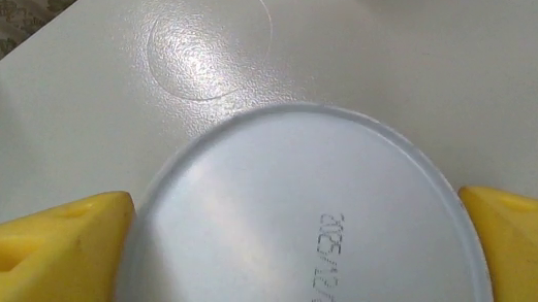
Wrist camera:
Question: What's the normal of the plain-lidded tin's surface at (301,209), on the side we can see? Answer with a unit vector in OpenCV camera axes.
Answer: x=-0.14, y=-0.36, z=-0.92

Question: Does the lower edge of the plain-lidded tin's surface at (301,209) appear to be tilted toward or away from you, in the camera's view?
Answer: toward

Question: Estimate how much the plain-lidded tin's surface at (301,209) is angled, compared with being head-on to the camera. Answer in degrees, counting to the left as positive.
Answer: 4

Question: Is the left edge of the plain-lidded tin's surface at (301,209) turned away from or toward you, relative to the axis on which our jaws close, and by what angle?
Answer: away by 5 deg

